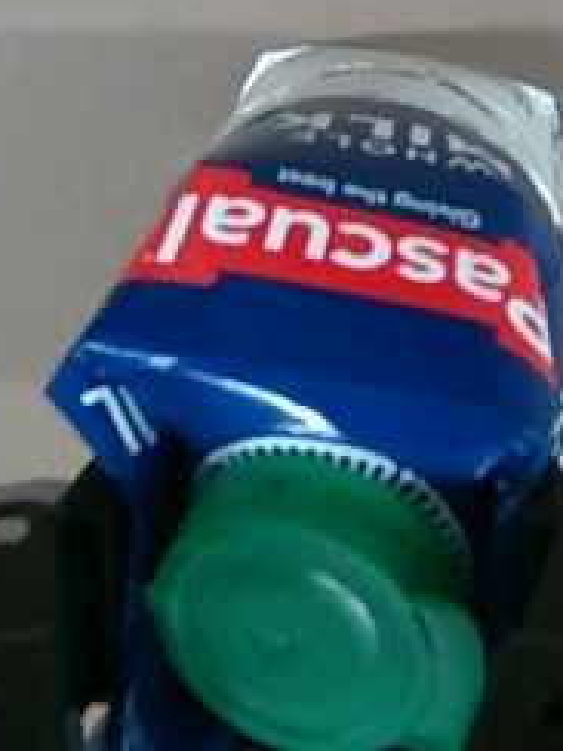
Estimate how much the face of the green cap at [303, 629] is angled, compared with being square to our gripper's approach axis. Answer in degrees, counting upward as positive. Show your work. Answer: Normal (right, down, forward): [-0.27, 0.48, -0.83]
Fingers: [0.10, -0.36, 0.93]
Result: -8
